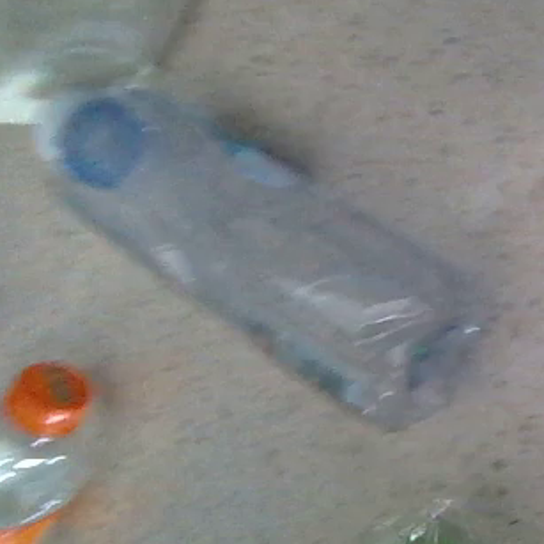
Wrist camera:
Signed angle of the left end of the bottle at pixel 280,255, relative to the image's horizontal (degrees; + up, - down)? 34
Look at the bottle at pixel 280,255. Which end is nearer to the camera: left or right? the right end
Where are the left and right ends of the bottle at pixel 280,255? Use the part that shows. 55,106 and 463,377
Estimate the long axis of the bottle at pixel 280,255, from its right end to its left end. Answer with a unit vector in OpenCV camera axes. [-0.65, -0.46, 0.60]
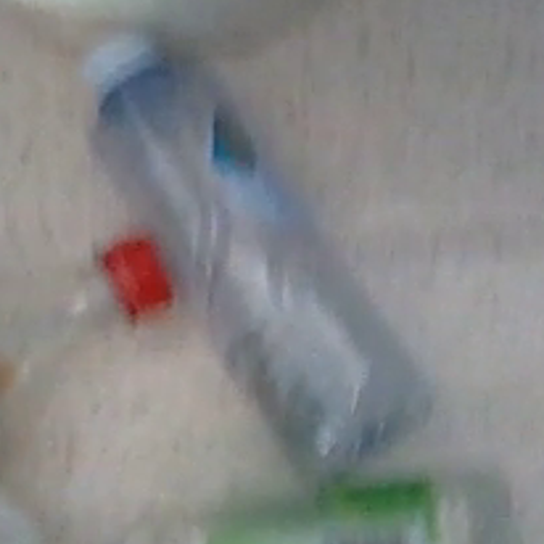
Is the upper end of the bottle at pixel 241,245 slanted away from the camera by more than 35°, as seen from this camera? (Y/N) N
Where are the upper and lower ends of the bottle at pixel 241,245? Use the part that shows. 107,43 and 380,452
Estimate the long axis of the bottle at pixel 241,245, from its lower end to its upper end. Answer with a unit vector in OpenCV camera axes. [-0.53, -0.79, 0.32]
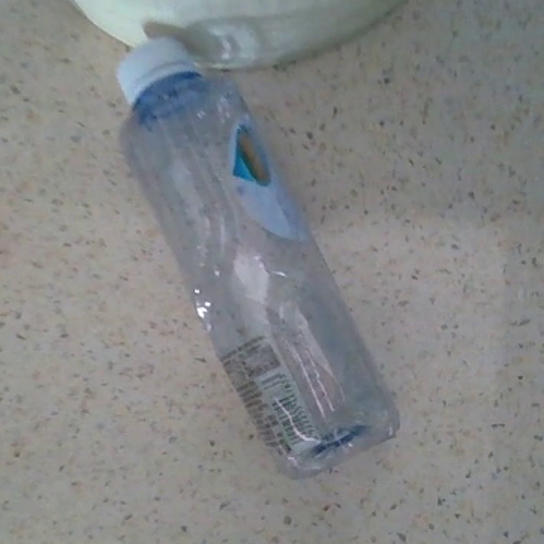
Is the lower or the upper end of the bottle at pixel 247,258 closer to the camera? the lower end
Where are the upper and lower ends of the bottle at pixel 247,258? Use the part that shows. 142,44 and 345,459
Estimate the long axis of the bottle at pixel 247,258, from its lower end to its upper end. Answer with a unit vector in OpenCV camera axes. [-0.44, -0.87, 0.22]
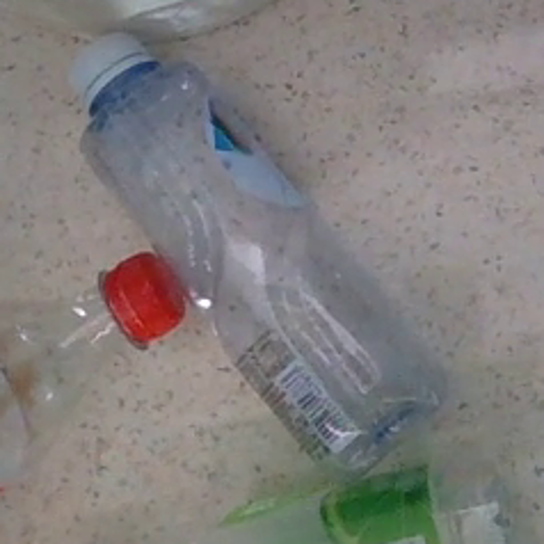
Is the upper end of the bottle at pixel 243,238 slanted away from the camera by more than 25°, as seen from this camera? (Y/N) N
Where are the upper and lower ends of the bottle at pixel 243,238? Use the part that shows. 97,42 and 399,444
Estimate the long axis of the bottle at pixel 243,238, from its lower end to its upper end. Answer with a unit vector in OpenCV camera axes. [-0.60, -0.78, 0.19]
